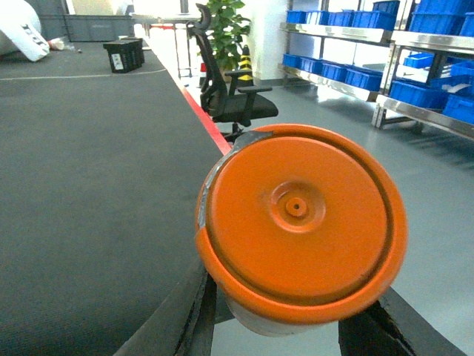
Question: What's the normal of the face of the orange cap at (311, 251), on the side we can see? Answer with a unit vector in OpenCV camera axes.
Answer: (-0.05, -0.20, -0.98)

